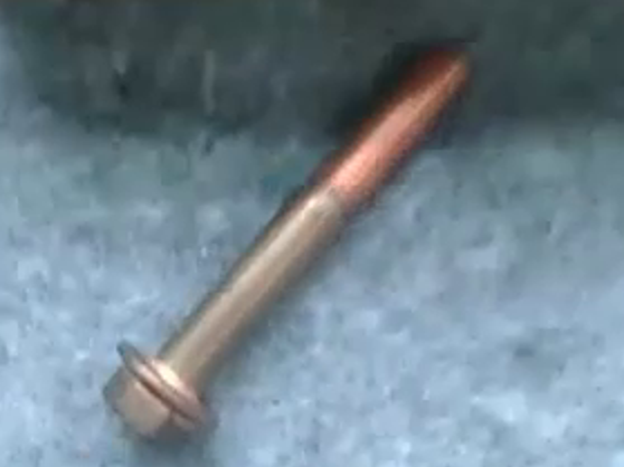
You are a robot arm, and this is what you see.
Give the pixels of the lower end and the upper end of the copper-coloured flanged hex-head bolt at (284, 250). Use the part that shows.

(126, 424) and (463, 53)

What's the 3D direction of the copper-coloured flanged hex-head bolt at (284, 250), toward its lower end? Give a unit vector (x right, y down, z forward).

[-0.66, 0.74, -0.15]

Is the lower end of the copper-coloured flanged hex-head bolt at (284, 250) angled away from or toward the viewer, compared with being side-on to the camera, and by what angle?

8 degrees toward the viewer.

